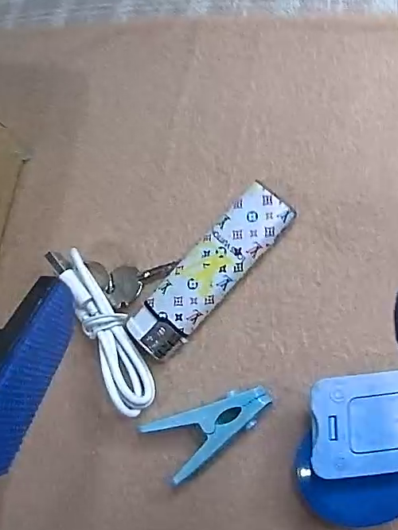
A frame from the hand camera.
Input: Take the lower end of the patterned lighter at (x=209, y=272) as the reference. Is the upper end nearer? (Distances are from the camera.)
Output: Yes
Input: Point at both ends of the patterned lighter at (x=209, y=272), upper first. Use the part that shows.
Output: (x=276, y=196) and (x=141, y=347)
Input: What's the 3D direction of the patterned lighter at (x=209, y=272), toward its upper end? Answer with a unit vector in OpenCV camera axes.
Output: x=0.66, y=-0.74, z=-0.14
